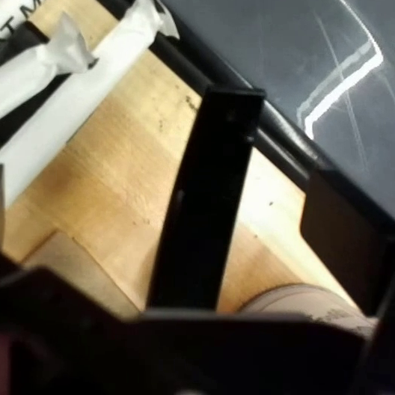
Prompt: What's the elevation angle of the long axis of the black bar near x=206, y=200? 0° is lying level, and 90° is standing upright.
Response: 5 degrees

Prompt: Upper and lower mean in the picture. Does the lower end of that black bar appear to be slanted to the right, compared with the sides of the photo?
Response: No

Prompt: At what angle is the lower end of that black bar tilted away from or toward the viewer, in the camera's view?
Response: Away by 16 degrees

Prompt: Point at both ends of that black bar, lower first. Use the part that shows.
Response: x=185, y=319 and x=228, y=84

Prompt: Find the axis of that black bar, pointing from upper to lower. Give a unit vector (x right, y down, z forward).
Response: (-0.18, 0.95, 0.26)

